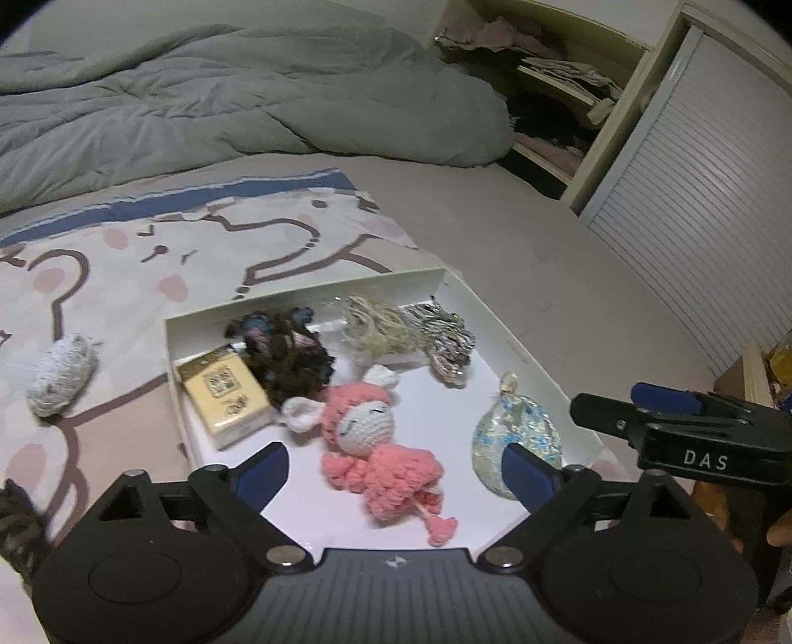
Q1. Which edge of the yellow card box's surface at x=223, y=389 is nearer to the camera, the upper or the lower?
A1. Lower.

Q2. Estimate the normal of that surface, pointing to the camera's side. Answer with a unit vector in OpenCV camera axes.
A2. [0.27, -0.70, -0.66]

